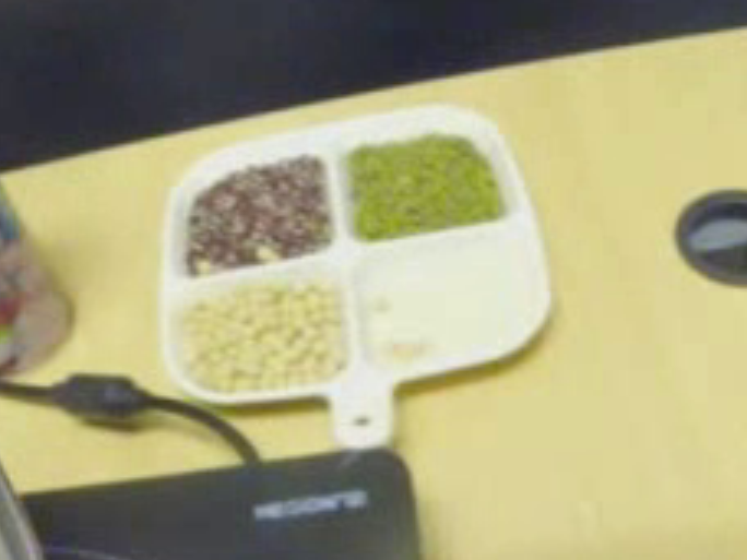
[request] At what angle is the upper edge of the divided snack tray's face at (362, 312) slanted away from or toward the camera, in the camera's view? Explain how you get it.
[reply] Normal (right, down, forward): [-0.23, -0.66, -0.72]
Result: 41° away from the camera
